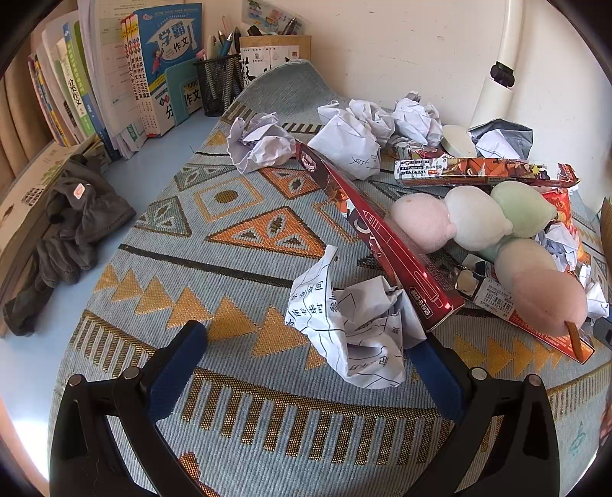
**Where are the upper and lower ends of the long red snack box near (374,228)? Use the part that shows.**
(294,144) and (445,320)

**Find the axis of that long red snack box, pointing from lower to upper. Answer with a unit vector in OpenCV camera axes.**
x=-0.38, y=-0.68, z=0.62

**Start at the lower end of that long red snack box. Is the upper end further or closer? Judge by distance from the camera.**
further

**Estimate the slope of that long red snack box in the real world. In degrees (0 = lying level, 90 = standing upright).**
5°

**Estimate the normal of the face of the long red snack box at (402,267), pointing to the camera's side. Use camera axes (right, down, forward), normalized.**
x=-0.89, y=0.04, z=-0.45

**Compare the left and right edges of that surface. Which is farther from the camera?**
the left edge

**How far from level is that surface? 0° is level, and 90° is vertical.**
71°

